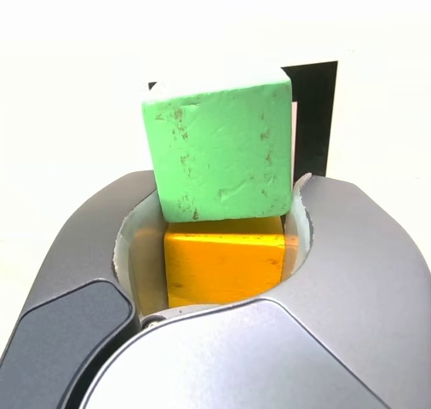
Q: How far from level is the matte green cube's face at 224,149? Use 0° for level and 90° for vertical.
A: 6°
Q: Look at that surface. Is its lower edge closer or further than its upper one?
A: Further
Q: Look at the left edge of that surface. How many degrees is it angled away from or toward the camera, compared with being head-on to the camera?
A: Away from the camera by 1°
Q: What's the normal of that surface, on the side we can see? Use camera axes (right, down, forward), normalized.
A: x=-0.04, y=0.42, z=-0.90
